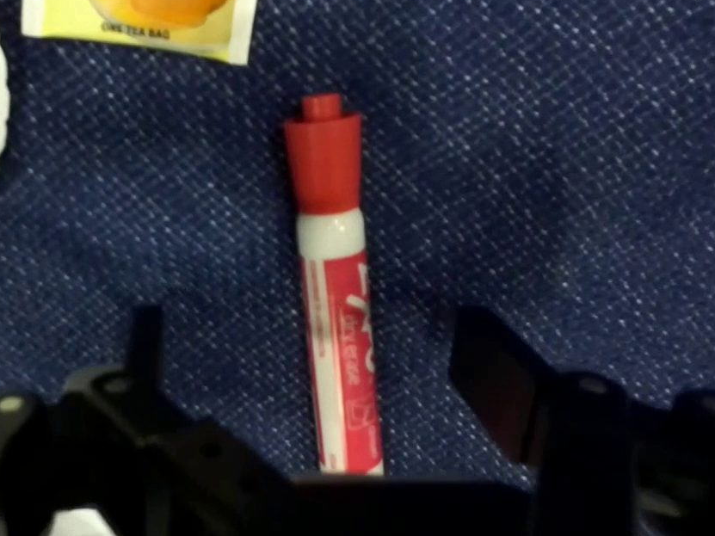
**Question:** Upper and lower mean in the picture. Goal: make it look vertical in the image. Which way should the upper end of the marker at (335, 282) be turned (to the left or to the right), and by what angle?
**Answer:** turn it right by 5°

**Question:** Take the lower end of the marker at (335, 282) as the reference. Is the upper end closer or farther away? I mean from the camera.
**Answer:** closer

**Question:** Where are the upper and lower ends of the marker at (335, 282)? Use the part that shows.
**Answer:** (319, 94) and (352, 474)

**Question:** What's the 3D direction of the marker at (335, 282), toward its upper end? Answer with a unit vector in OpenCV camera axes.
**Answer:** x=-0.07, y=-0.94, z=-0.33

